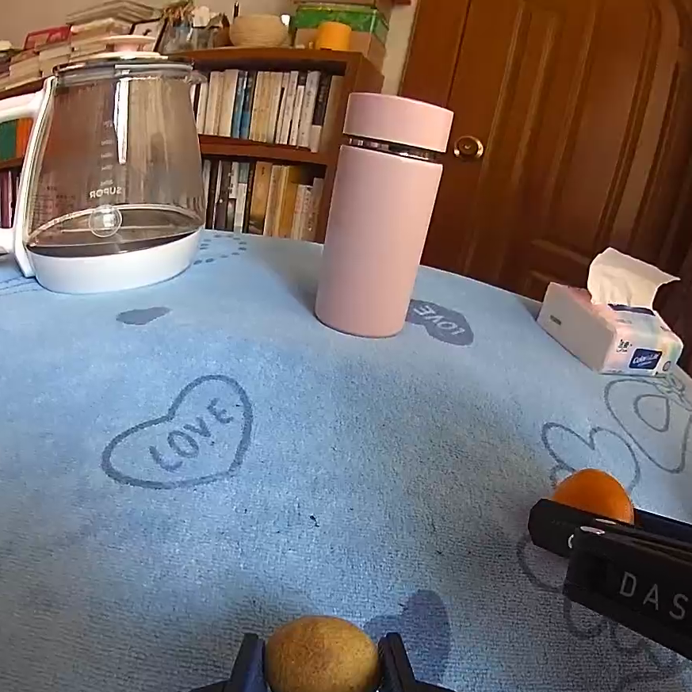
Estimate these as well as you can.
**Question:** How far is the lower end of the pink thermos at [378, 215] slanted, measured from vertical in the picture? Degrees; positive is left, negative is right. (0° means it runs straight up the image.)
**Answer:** 8

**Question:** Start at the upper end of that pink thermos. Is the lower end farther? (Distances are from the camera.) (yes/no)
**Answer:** Yes.

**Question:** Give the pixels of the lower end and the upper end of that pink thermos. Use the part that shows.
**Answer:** [360, 337] and [396, 95]

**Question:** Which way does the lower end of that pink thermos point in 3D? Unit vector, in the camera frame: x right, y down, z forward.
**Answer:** [-0.12, 0.89, 0.44]

